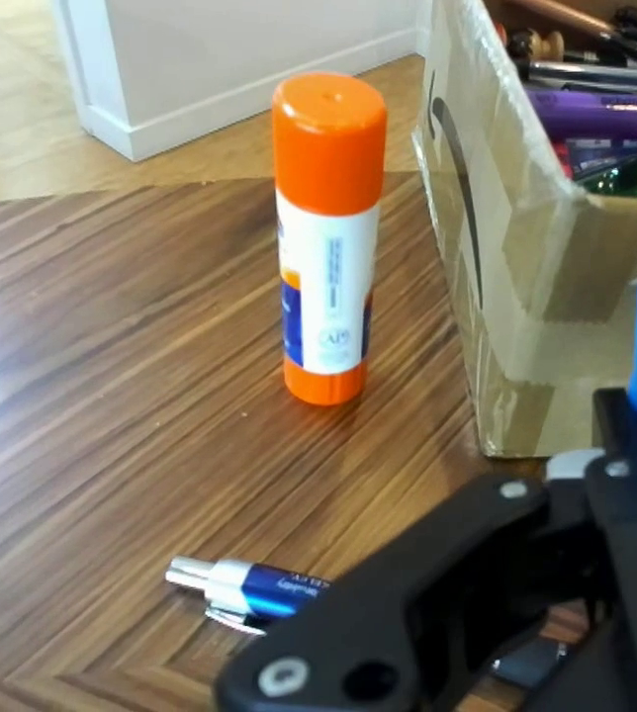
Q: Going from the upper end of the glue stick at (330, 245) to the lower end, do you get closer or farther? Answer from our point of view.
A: farther
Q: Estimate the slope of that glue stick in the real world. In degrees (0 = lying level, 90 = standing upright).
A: 89°
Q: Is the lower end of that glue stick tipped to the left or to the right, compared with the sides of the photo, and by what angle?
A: left by 3°
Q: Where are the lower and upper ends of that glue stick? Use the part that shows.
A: (320, 404) and (340, 75)
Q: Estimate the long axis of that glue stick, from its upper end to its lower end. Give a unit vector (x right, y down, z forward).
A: (-0.03, 0.67, 0.74)
